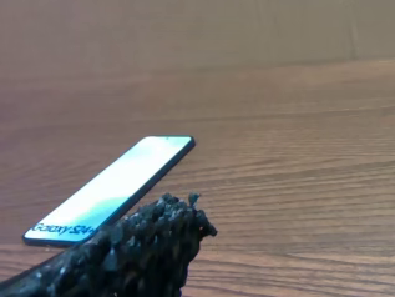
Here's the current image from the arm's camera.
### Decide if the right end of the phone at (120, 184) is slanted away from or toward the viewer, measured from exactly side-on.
away

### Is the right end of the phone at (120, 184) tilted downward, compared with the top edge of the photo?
no

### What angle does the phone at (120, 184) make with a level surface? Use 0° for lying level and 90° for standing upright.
0 degrees

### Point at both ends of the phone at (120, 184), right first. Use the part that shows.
(186, 131) and (35, 251)

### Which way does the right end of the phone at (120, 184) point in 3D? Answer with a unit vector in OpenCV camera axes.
x=0.61, y=-0.57, z=0.56

